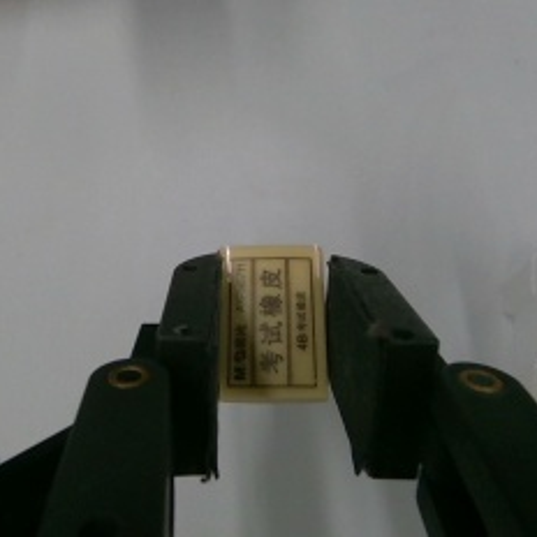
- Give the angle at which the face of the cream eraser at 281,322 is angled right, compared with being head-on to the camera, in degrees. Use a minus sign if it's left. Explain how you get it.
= Normal (right, down, forward): (0.01, -0.27, -0.96)
Result: 2
